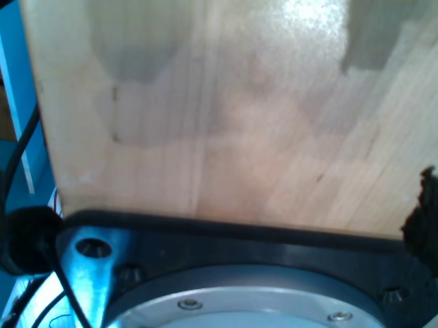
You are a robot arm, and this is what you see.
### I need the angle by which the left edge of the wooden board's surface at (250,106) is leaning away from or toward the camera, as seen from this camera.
toward by 3 degrees

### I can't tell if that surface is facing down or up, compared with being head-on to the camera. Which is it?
down

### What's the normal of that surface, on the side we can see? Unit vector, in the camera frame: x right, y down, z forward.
[-0.01, 0.67, -0.74]

